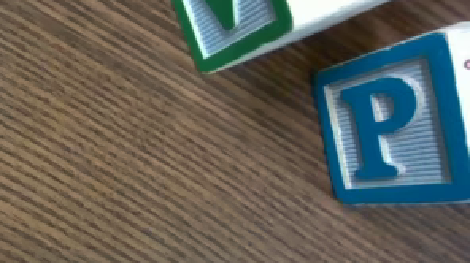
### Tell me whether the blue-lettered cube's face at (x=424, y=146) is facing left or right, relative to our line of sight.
left

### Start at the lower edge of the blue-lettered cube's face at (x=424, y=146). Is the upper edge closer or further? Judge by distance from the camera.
closer

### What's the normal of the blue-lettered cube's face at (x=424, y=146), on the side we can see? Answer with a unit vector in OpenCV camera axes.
(-0.83, 0.21, -0.52)

